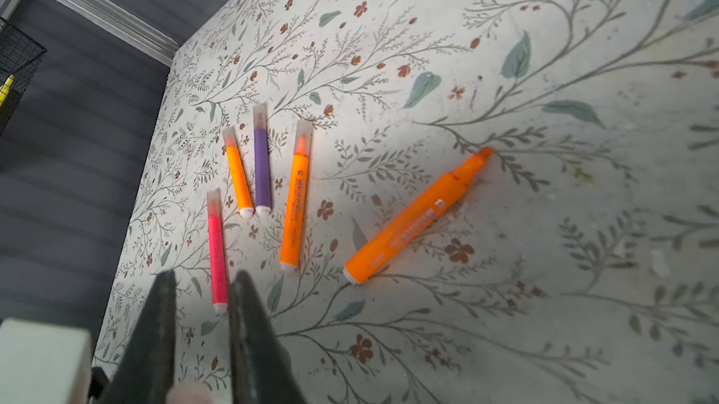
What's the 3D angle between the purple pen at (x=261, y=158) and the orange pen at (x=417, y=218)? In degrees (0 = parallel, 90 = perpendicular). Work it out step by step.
Ends: upper (x=259, y=104); lower (x=264, y=215)
Axis, lower to upper (right, down, forward): x=-0.16, y=-0.89, z=0.42
Other ends: right (x=493, y=150); left (x=348, y=279)
Other axis, left to right: x=0.70, y=-0.68, z=-0.24
Result: 67°
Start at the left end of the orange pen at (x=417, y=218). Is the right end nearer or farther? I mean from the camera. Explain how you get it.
Ends: right (x=493, y=150); left (x=348, y=279)
Axis, left to right (right, down, forward): x=0.70, y=-0.68, z=-0.24
Result: nearer
